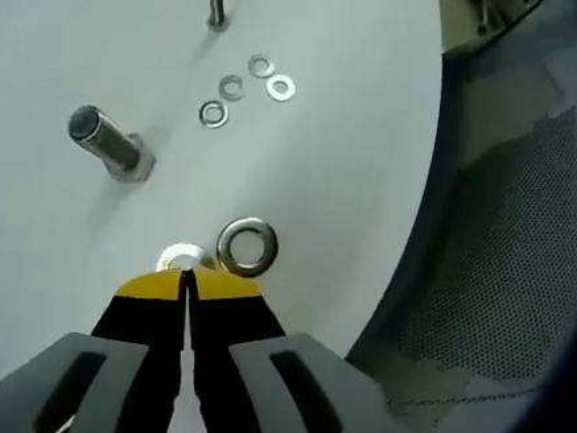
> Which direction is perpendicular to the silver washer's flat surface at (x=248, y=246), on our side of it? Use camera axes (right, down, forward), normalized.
(0.21, -0.04, -0.98)
